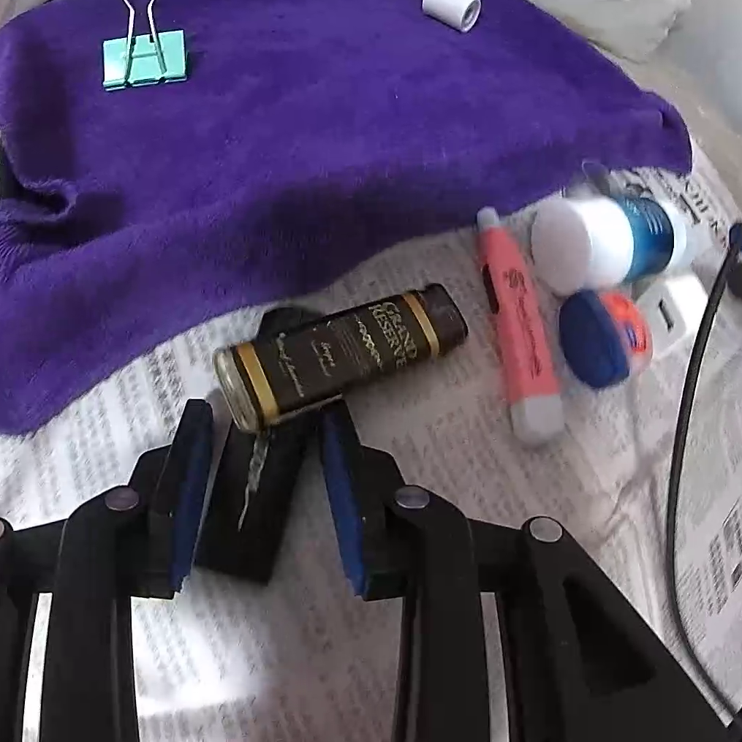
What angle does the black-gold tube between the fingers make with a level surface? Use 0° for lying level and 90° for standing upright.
7°
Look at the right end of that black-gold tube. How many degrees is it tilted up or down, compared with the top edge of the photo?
22° up
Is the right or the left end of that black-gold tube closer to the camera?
the left end
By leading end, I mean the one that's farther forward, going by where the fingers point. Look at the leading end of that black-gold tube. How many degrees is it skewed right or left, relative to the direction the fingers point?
68° right
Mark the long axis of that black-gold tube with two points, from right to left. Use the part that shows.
[457, 303] and [225, 398]
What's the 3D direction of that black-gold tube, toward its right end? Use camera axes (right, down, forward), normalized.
(0.81, -0.36, 0.46)
